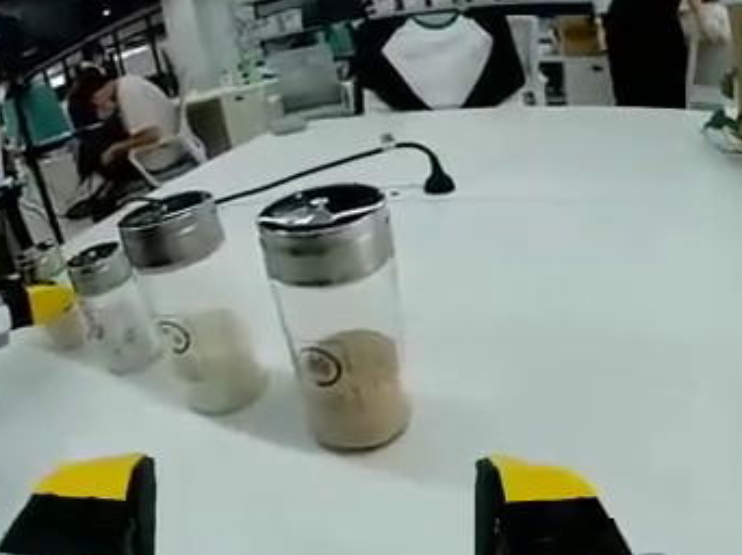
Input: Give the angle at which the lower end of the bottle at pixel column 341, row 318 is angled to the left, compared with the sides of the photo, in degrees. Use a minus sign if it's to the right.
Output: -9
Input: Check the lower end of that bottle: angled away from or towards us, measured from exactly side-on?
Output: away from us
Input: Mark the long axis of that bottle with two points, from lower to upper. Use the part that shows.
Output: column 361, row 449 and column 320, row 187
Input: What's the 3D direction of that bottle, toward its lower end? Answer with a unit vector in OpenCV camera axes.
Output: [0.11, 0.87, 0.48]
